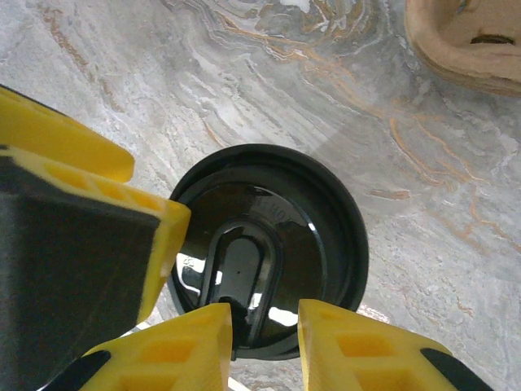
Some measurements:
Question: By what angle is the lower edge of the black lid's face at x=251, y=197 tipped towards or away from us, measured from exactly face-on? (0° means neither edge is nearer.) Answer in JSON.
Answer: {"direction": "none", "degrees": 0}

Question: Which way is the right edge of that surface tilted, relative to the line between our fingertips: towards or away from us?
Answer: Towards.

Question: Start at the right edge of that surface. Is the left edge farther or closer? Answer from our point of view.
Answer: Farther.

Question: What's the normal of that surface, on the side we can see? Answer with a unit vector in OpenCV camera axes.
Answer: x=-0.32, y=-0.01, z=-0.95

